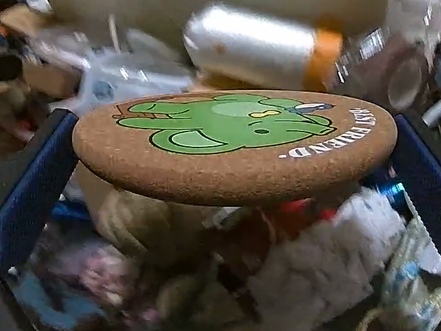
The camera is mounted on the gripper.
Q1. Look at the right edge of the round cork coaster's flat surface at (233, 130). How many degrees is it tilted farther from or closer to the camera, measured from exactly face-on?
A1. farther by 2°

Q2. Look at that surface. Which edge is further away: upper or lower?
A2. upper

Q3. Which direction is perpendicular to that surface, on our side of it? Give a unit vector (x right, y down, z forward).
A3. x=0.00, y=-0.93, z=-0.38

